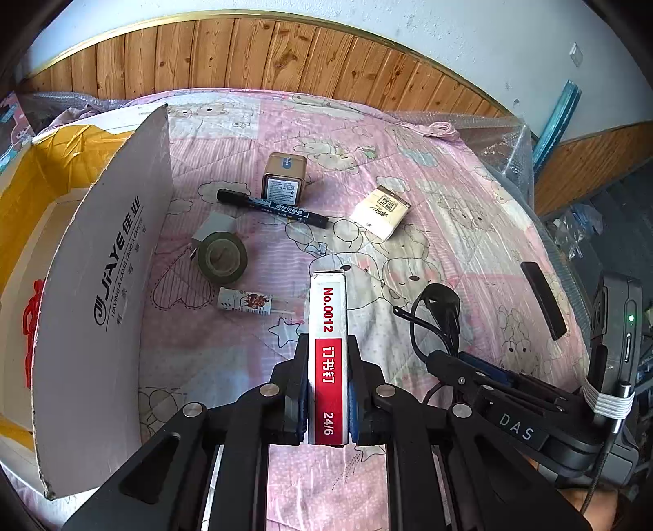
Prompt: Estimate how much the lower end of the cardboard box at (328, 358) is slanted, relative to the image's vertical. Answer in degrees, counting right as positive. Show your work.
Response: Ends: lower (326, 445); upper (330, 270)
Result: -1

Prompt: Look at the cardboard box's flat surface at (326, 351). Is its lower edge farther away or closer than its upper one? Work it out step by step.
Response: Normal (right, down, forward): (-0.04, -0.47, -0.88)
Result: closer

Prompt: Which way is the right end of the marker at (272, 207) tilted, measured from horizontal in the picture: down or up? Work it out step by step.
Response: Ends: right (327, 223); left (216, 193)
Result: down

